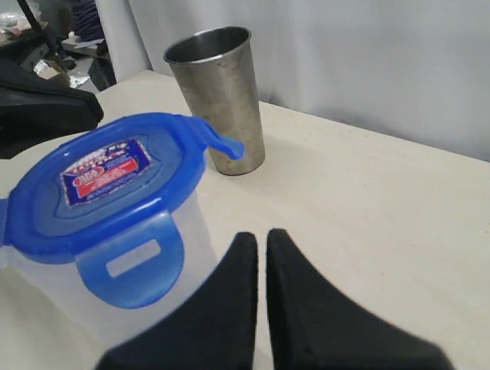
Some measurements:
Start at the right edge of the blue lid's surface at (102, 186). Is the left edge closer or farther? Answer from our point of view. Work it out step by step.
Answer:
Normal (right, down, forward): [-0.24, -0.71, -0.66]
Result: Farther
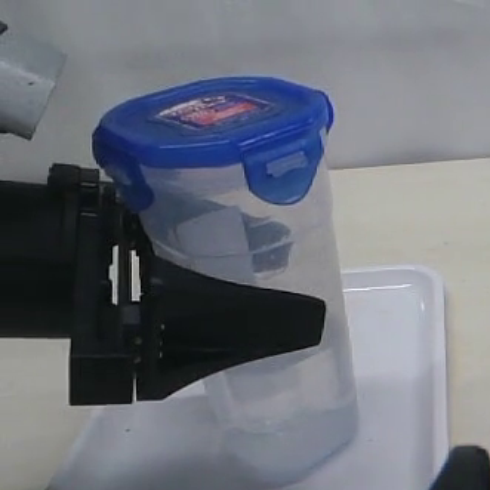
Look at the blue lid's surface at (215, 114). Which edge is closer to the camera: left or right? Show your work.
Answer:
Normal (right, down, forward): [-0.19, -0.87, -0.45]
Result: Right
